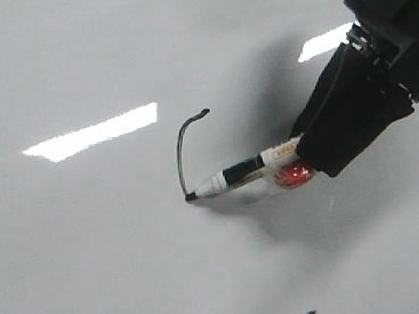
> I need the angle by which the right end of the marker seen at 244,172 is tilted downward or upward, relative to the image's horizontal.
up by 24 degrees
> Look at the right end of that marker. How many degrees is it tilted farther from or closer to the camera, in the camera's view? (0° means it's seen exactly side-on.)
closer by 13 degrees
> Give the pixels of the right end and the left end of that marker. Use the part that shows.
303,146 and 185,199
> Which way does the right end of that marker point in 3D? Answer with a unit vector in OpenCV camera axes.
(0.87, -0.41, -0.27)
